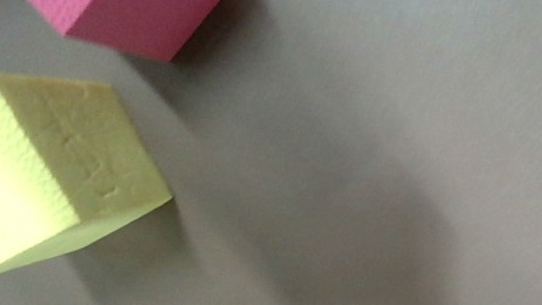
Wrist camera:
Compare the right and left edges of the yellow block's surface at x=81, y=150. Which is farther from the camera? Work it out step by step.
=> Normal (right, down, forward): [0.81, -0.45, -0.37]
Result: the right edge
